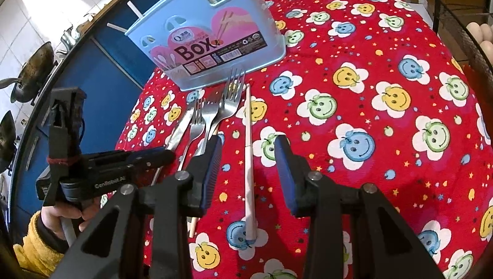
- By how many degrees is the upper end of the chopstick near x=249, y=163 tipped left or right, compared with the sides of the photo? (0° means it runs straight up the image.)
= 1 degree left
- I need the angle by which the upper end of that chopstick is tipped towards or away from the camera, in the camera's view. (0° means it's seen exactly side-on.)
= 27 degrees away
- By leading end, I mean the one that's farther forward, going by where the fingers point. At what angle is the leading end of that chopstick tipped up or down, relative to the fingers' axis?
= 31 degrees up
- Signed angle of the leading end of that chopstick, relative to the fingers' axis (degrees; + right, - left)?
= -1
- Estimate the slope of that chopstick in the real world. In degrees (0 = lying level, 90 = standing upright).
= 0 degrees
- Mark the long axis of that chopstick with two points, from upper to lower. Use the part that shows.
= x=247, y=83 and x=250, y=242
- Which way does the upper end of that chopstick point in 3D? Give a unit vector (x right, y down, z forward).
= x=-0.01, y=-0.87, z=0.49
